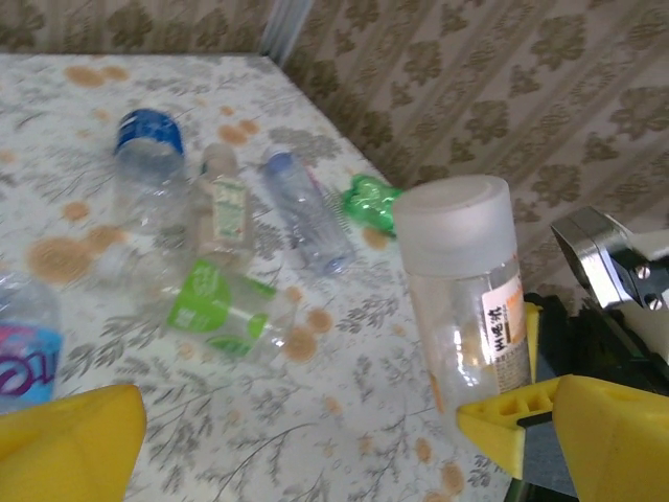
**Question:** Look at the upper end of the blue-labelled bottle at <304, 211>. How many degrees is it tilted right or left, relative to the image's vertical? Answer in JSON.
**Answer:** {"direction": "left", "degrees": 28}

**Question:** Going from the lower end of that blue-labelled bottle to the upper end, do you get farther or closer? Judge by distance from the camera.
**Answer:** Farther.

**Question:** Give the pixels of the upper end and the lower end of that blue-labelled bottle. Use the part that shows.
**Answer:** <271, 147> and <337, 273>

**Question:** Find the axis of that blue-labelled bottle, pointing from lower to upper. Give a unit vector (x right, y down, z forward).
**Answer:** (-0.44, -0.83, 0.34)

